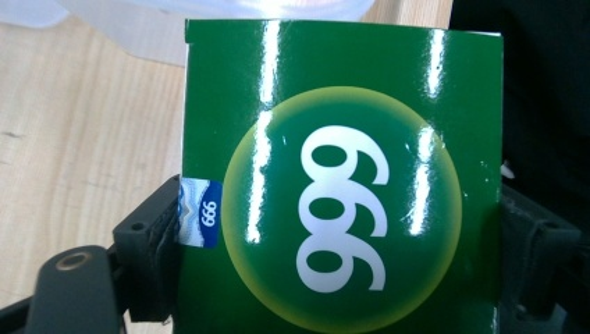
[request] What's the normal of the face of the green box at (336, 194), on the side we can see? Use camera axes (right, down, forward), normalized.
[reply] [-0.02, -0.02, -1.00]
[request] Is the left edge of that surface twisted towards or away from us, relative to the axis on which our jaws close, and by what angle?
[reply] away from us by 1 degree
